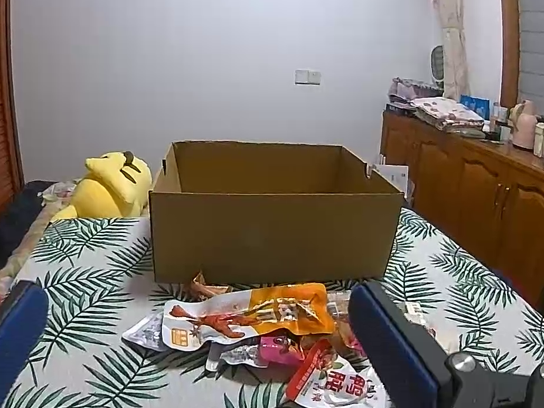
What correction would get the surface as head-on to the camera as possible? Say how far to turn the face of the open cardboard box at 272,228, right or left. turn it left by 11 deg
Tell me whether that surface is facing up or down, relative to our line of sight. down
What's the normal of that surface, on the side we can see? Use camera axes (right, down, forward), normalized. x=0.17, y=0.42, z=-0.89
